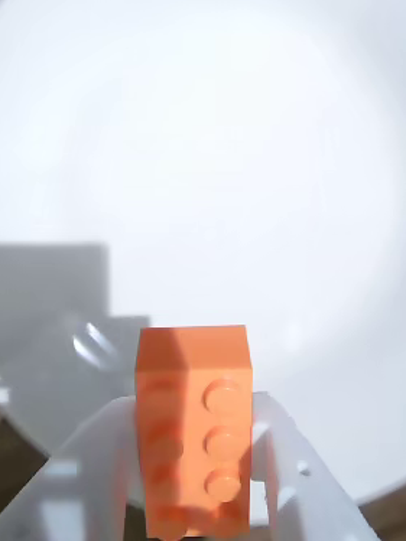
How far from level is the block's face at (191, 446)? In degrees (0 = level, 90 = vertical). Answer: 22 degrees.
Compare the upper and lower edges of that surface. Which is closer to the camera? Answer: The upper edge.
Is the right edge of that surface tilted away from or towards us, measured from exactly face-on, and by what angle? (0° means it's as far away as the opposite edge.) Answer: Away from us by 3 degrees.
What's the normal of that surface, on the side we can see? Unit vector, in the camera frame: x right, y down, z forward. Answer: x=0.07, y=0.30, z=-0.95
